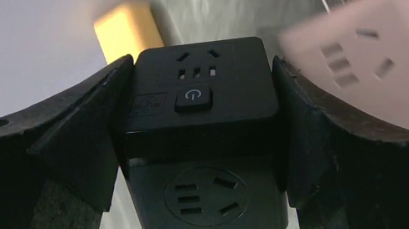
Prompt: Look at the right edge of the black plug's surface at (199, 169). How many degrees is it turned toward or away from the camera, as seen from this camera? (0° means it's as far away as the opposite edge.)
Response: 4 degrees toward

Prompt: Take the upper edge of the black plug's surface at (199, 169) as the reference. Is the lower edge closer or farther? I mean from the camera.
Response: Farther

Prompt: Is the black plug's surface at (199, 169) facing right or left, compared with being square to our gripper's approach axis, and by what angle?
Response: 0 degrees

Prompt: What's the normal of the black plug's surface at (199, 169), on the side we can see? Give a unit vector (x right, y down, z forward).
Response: x=-0.04, y=0.51, z=-0.86

